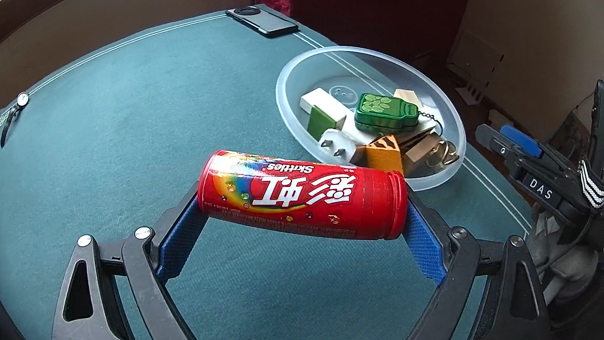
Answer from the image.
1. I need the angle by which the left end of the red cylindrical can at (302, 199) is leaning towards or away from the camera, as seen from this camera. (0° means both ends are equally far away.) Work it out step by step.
Ends: left (199, 178); right (406, 208)
Axis, right to left (right, down, forward): x=-0.99, y=-0.15, z=0.05
Result: 2 deg away.
